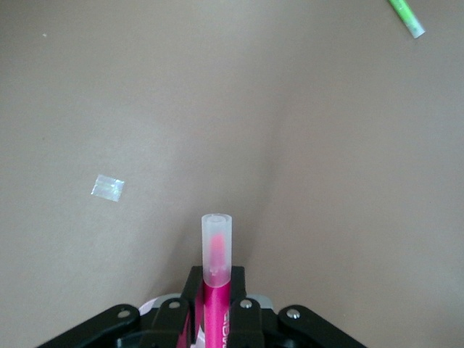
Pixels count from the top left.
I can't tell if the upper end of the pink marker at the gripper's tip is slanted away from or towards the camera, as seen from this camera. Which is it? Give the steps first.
Ends: upper (217, 214); lower (215, 347)
Axis, lower to upper (right, down, forward): (0.02, -0.99, -0.14)
Result: Towards

